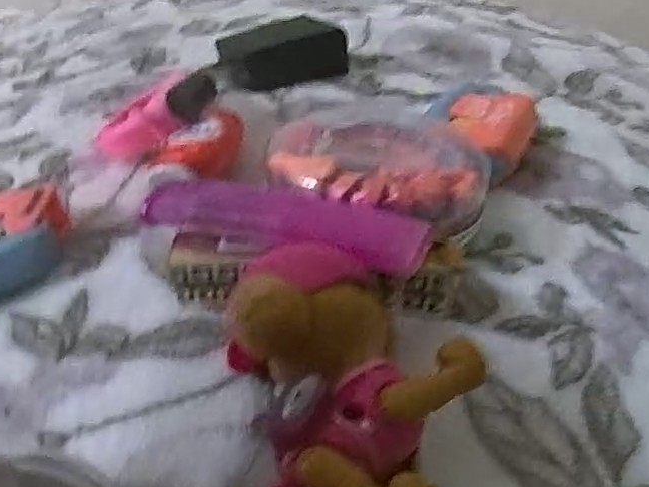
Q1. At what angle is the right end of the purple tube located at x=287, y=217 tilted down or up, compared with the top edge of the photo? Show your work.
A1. Ends: right x=427, y=250; left x=144, y=199
Result: down by 10°

